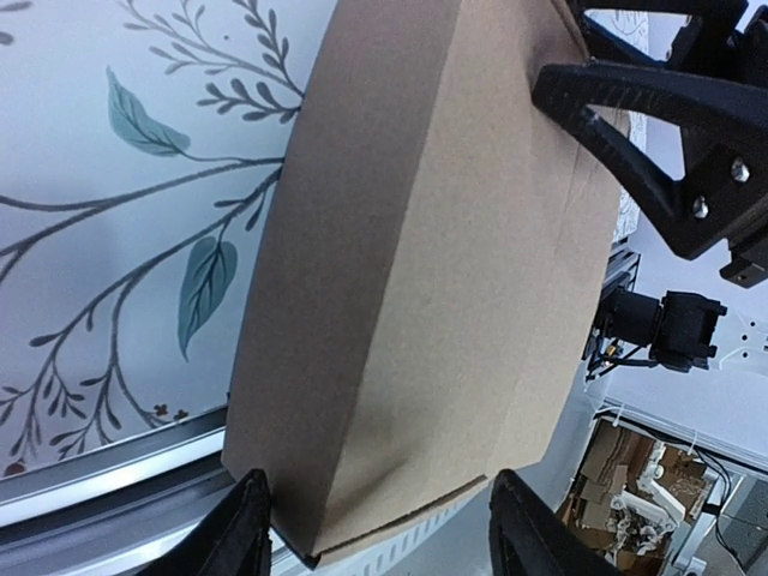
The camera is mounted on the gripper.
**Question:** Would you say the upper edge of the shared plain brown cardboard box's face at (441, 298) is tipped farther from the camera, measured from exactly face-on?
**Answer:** Nope

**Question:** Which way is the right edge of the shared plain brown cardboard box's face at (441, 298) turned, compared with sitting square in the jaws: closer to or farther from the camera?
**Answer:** Farther from the camera

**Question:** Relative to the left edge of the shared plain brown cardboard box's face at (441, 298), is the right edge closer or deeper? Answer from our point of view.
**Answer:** Deeper

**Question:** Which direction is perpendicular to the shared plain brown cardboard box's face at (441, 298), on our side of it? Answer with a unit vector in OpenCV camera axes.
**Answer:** x=0.69, y=0.22, z=-0.69

